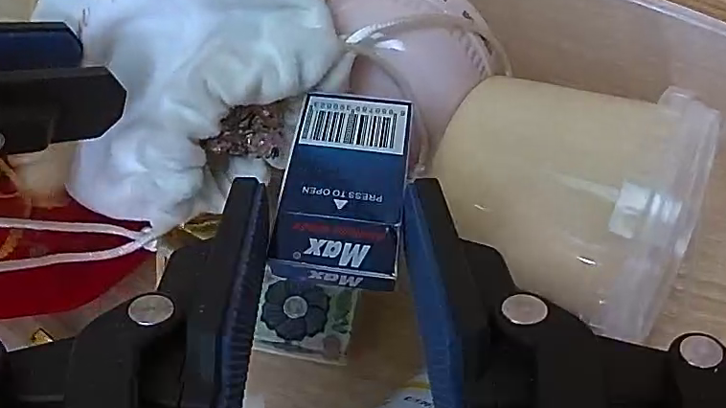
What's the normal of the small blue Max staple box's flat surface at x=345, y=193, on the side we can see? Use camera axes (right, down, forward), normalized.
x=0.01, y=-0.45, z=-0.89
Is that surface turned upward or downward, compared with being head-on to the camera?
Upward
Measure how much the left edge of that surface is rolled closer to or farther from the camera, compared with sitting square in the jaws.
Farther from the camera by 2 deg
